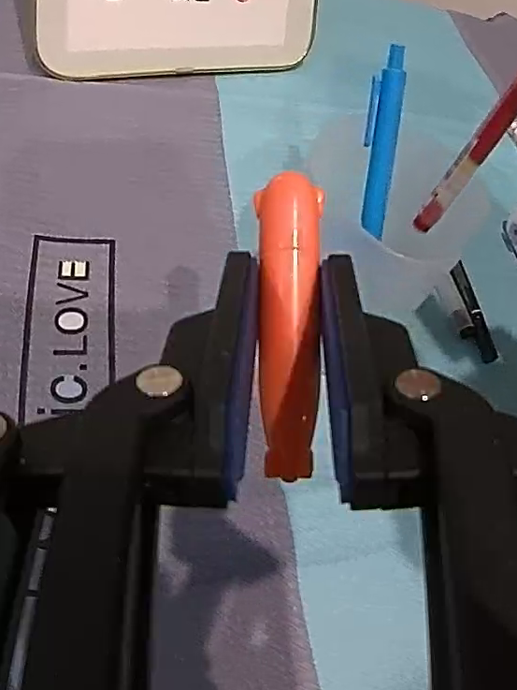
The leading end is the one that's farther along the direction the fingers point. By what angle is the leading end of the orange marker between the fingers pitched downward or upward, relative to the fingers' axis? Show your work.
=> Ends: upper (288, 171); lower (289, 479)
Axis, lower to upper (right, down, forward): (0.01, -0.99, 0.11)
Fingers: (0.05, -0.60, 0.80)
Result: 47 degrees upward
